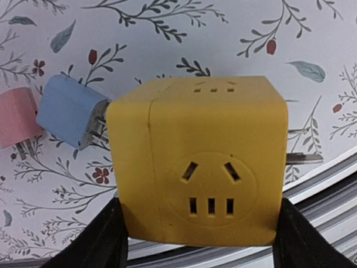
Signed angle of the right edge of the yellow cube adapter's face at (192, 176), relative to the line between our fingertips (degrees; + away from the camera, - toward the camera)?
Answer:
-6
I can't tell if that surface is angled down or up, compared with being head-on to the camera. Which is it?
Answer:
Down
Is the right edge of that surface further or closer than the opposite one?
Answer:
Closer
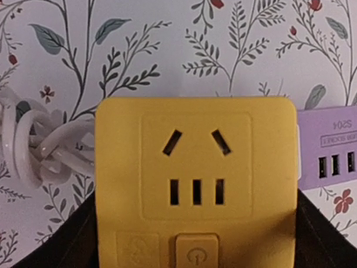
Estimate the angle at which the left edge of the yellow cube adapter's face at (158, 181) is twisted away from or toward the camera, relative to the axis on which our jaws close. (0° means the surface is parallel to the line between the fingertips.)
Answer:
Toward by 2°
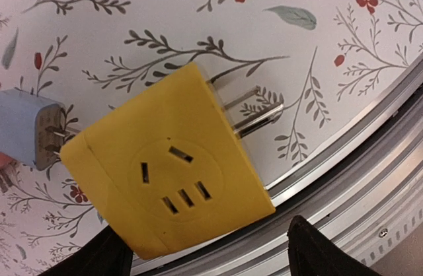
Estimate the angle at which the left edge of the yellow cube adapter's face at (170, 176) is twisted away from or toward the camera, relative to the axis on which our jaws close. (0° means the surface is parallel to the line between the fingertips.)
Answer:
Toward by 1°
